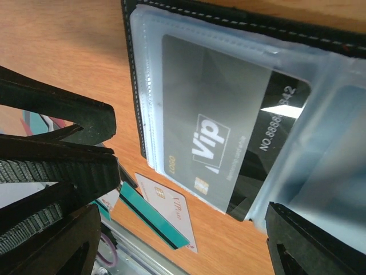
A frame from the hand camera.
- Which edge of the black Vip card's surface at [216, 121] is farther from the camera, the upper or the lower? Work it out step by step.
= Normal (right, down, forward): x=-0.60, y=0.52, z=-0.61
Result: lower
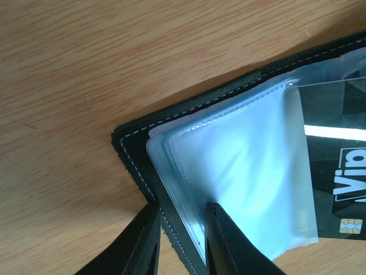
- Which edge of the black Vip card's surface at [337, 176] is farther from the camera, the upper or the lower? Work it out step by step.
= Normal (right, down, forward): x=-0.22, y=0.55, z=-0.81
Result: lower
